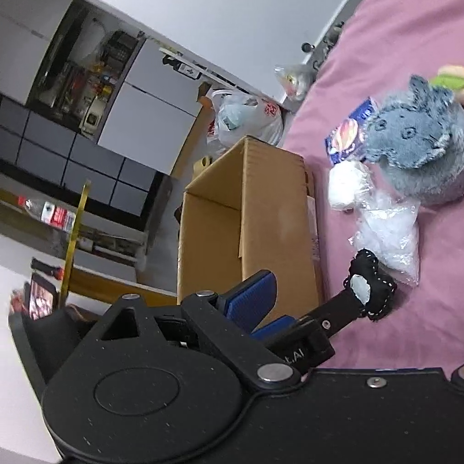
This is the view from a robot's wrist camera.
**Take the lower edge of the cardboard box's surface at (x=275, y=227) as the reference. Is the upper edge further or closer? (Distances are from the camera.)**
Further.

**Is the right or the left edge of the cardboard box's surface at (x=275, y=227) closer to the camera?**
Left.

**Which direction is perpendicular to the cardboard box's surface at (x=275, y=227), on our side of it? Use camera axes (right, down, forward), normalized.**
[0.40, -0.34, -0.85]

